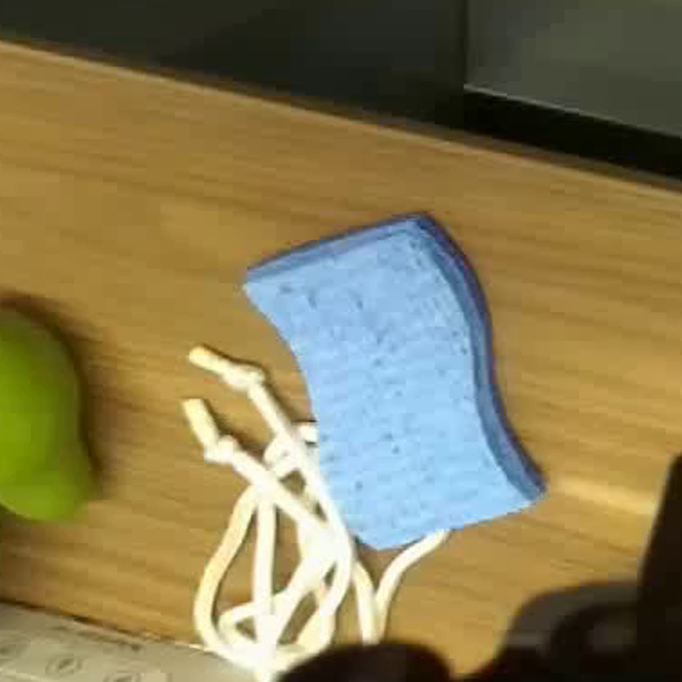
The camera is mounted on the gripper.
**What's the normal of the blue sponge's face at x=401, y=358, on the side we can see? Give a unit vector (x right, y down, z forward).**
[-0.35, 0.41, -0.84]

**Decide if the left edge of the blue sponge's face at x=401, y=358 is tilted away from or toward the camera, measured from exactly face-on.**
Away

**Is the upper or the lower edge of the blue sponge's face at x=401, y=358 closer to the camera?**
Upper

